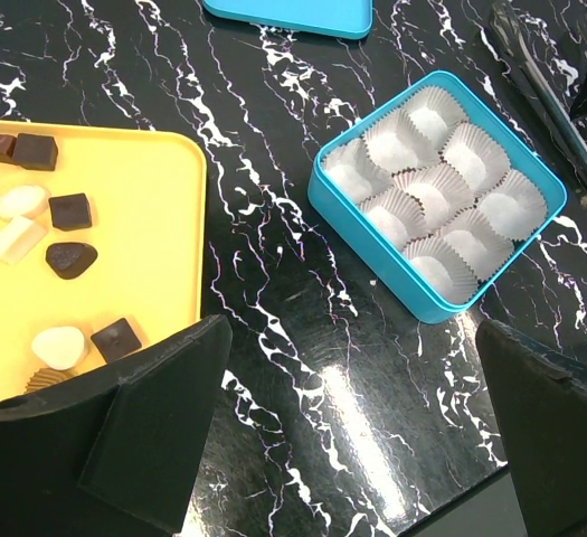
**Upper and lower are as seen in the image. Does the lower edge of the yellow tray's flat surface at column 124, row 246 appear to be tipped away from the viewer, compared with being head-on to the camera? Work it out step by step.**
Normal (right, down, forward): (0.08, -0.31, -0.95)
Result: no

